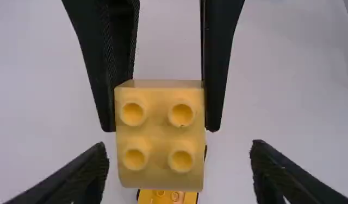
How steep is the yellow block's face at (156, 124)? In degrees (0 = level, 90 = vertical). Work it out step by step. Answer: Normal (right, down, forward): (-0.10, 0.16, -0.98)
Up: (0.04, -0.45, -0.89)
Result: 37°
